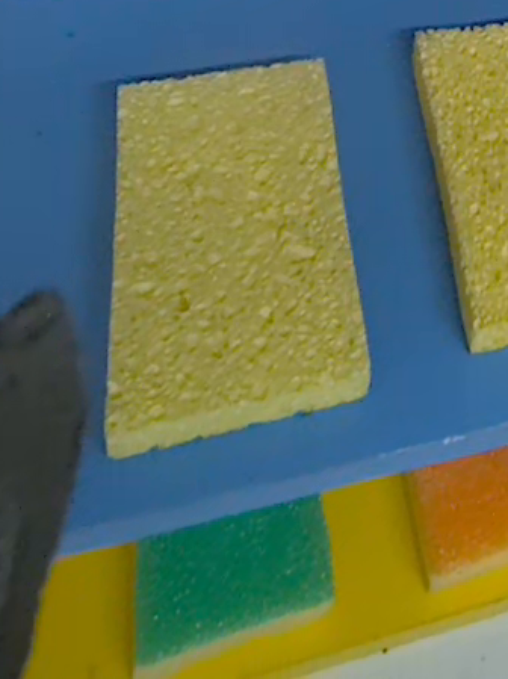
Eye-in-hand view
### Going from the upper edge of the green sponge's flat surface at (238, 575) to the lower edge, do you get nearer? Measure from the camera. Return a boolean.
true

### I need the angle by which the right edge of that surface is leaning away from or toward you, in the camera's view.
toward me by 2°

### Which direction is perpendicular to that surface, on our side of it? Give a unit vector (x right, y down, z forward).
(-0.03, -0.41, -0.91)

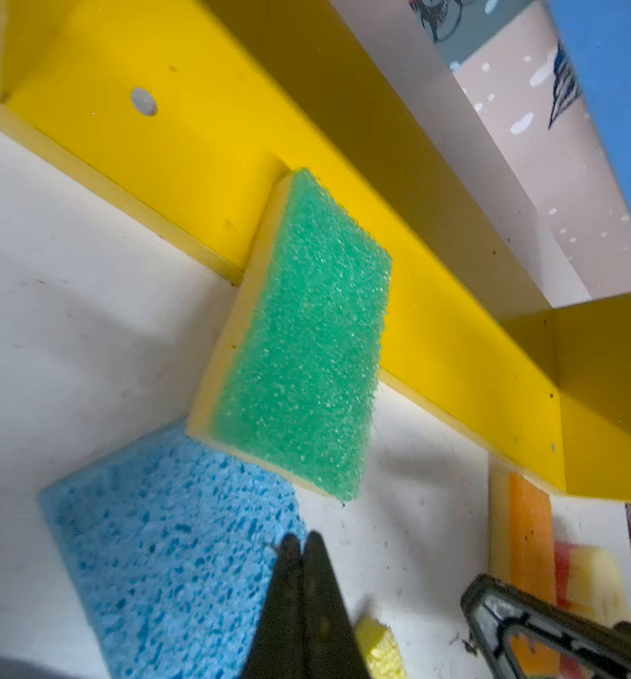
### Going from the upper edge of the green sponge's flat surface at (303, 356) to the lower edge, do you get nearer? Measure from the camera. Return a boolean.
true

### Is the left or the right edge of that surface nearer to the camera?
the left edge

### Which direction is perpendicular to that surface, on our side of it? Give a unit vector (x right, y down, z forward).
(0.68, -0.19, -0.71)

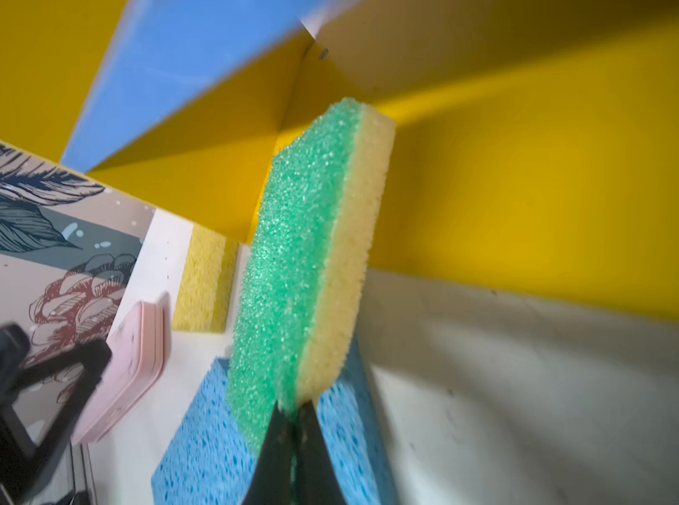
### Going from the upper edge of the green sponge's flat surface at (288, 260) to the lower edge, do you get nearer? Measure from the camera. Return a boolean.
true

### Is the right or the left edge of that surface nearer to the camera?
the right edge

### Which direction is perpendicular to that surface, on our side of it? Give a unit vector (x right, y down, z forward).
(-0.76, -0.19, -0.62)

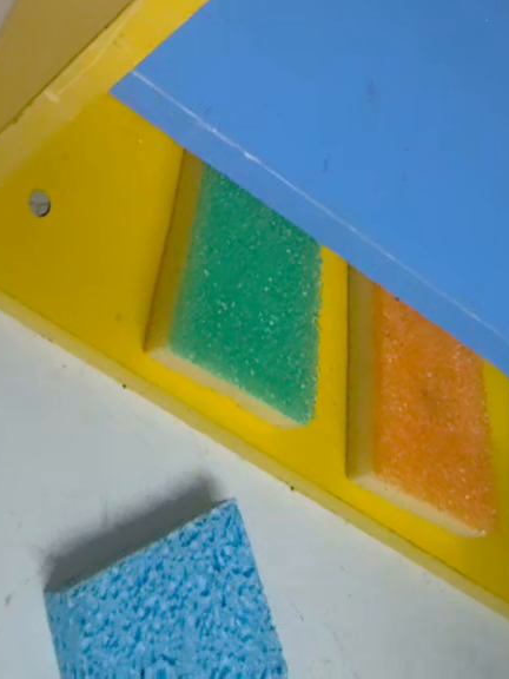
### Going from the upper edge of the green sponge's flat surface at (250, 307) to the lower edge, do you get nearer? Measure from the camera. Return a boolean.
true

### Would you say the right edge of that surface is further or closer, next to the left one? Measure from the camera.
further

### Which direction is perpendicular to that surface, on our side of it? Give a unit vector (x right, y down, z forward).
(0.63, -0.23, -0.74)

